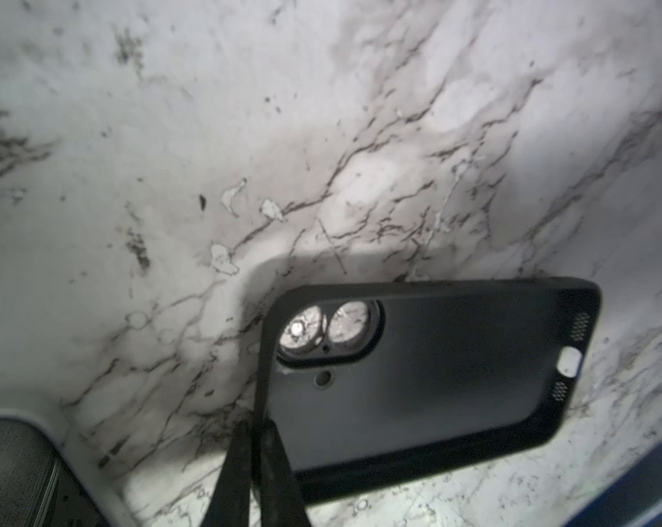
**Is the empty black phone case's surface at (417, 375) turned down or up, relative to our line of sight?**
down

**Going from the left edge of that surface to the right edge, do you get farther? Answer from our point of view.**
yep

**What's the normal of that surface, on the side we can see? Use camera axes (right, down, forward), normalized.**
[0.49, 0.25, -0.83]

